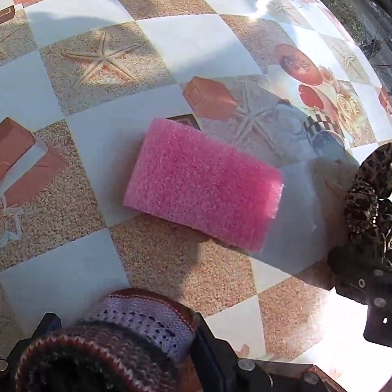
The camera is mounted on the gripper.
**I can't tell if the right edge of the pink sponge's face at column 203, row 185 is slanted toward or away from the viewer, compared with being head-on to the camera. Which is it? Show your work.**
Normal (right, down, forward): [0.30, -0.07, -0.95]
Result: away from the viewer

